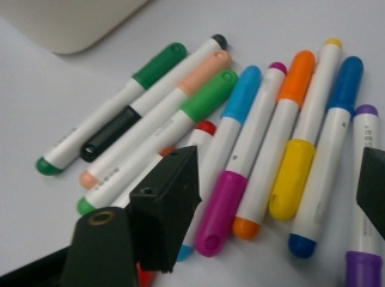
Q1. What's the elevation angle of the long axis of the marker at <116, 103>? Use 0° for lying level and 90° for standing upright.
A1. 2 degrees.

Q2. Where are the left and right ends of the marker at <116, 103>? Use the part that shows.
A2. <39, 172> and <182, 44>

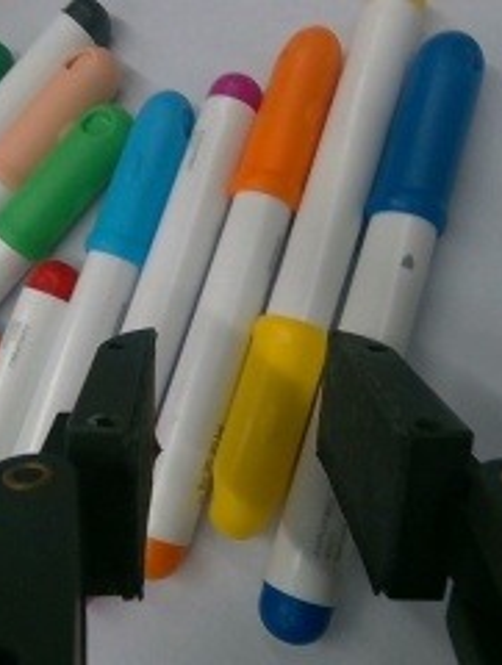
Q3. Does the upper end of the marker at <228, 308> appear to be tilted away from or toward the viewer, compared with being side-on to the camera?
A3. Away.

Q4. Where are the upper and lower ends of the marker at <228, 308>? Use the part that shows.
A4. <316, 26> and <145, 575>

